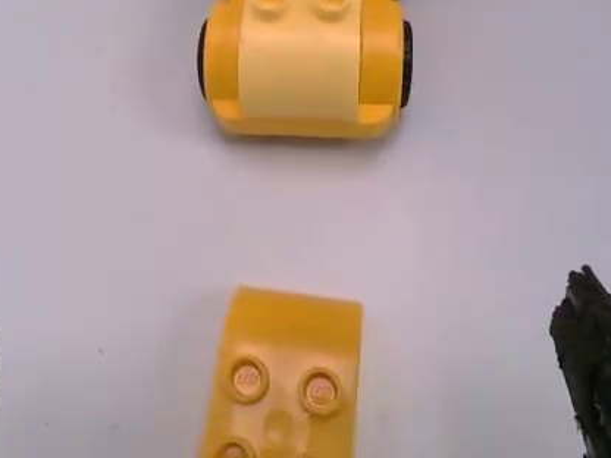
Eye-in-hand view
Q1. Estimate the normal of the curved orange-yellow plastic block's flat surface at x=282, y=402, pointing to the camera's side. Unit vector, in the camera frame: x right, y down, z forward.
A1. (0.08, -0.34, -0.94)

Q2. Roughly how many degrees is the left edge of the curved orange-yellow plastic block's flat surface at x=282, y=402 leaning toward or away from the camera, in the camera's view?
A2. 2 deg toward

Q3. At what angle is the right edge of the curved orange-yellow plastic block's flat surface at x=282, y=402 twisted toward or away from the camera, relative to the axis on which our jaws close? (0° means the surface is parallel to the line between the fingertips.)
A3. 1 deg away

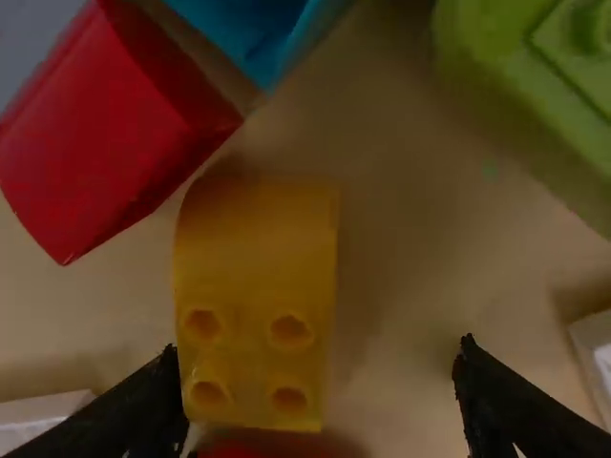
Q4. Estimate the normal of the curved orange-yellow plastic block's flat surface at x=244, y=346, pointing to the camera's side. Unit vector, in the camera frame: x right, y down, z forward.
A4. (-0.07, 0.27, -0.96)

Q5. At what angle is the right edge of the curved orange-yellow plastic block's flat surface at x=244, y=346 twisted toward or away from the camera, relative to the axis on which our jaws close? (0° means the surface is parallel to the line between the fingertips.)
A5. 3 deg toward

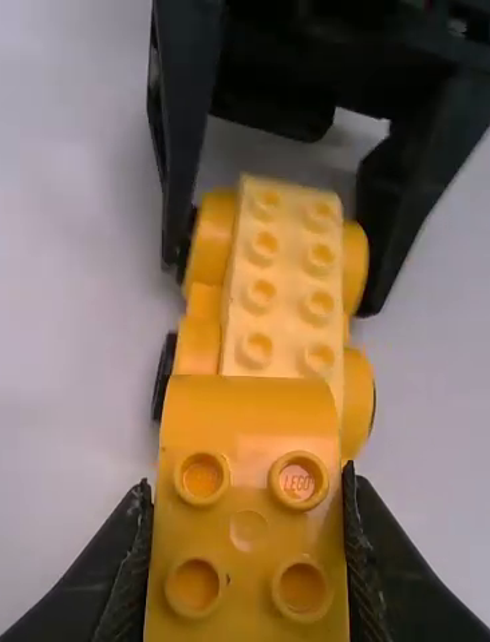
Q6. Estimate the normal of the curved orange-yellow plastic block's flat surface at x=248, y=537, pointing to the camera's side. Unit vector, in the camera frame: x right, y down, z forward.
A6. (0.03, -0.38, -0.92)

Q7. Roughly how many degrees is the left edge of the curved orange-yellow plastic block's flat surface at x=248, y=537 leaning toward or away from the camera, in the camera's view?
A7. 2 deg toward

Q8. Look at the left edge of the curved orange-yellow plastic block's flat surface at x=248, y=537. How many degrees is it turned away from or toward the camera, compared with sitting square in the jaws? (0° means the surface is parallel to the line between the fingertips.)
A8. 0 deg

